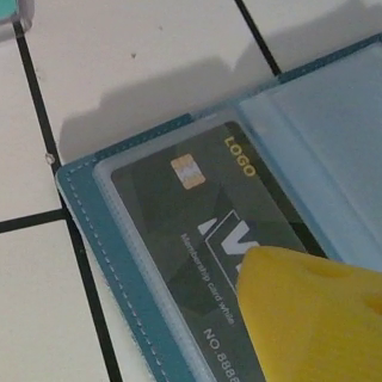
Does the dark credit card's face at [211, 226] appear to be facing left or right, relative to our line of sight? right
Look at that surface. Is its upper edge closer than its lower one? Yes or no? no
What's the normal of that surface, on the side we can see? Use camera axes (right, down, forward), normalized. x=0.36, y=-0.26, z=-0.90
